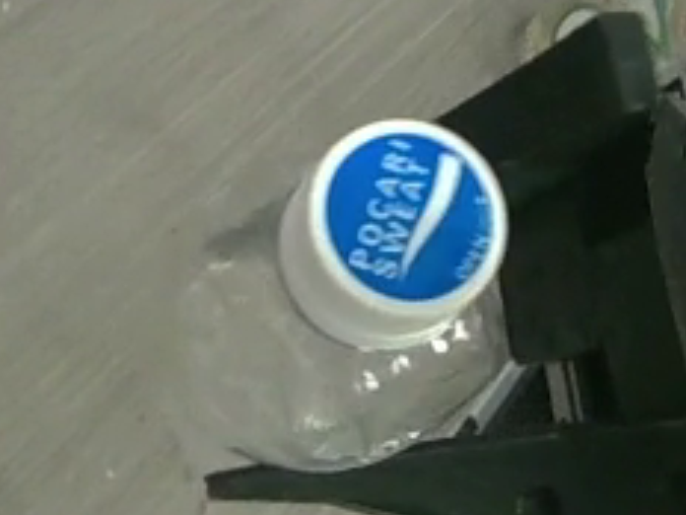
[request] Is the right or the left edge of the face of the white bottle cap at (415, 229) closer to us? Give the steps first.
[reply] Normal (right, down, forward): [0.18, -0.22, -0.96]
Result: The left edge
